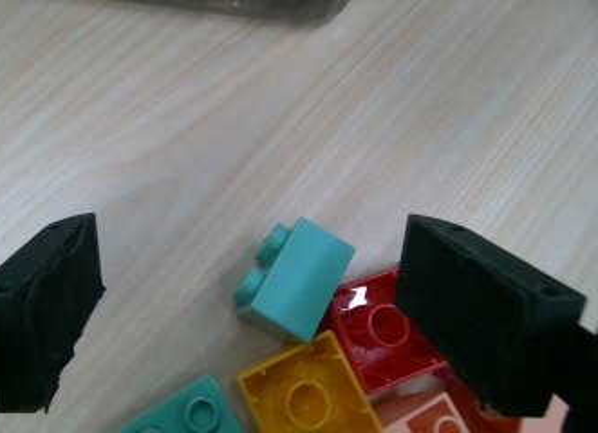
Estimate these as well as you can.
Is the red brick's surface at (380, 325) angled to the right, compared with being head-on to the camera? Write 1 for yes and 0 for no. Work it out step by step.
Normal (right, down, forward): [0.32, -0.23, -0.92]
Result: 1

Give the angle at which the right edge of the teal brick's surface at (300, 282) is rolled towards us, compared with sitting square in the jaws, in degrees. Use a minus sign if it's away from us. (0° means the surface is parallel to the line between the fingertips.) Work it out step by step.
Normal (right, down, forward): [0.27, -0.30, -0.92]
Line between the fingertips: [0.98, 0.00, 0.21]
Result: -4

